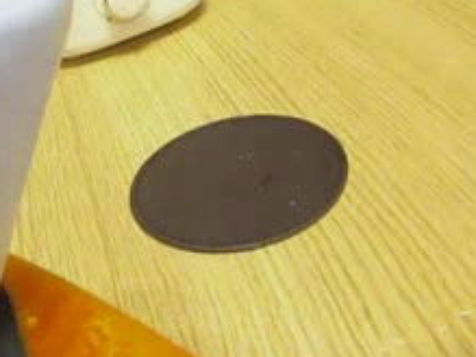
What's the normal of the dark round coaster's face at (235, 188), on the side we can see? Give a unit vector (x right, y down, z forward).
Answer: x=-0.13, y=-0.69, z=-0.71
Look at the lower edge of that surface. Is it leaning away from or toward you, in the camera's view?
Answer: Toward
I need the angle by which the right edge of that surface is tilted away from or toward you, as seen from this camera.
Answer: Toward by 10°
